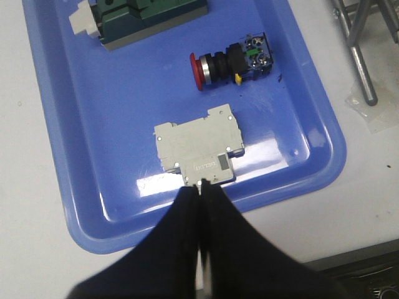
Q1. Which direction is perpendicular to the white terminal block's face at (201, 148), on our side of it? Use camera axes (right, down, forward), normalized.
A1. [-0.14, -0.10, -0.98]

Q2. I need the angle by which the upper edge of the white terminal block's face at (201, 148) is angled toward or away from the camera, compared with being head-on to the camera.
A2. away by 6°

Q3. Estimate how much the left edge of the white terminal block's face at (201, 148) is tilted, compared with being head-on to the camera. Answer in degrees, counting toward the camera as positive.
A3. -8

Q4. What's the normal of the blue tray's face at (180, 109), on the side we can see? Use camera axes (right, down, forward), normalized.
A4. [-0.15, -0.13, -0.98]

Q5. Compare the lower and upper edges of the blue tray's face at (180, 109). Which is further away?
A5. upper

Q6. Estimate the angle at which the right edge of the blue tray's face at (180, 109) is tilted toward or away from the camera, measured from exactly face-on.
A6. toward by 12°

